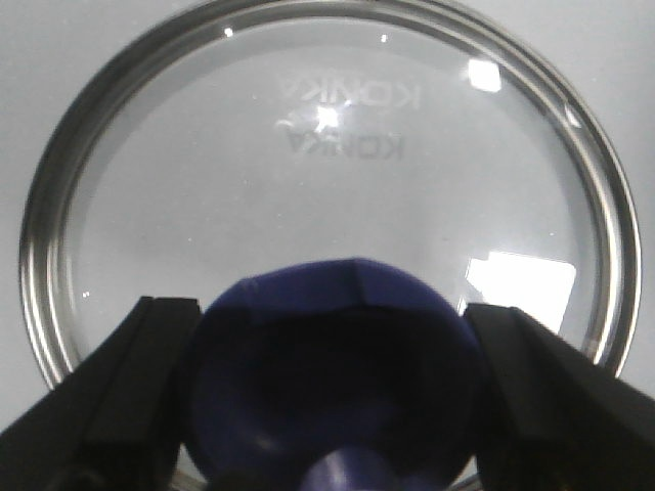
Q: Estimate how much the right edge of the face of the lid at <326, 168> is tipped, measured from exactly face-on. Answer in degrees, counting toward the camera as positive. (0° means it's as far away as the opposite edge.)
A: 0
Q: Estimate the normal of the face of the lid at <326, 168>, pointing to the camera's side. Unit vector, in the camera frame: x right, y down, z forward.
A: x=-0.01, y=0.27, z=-0.96
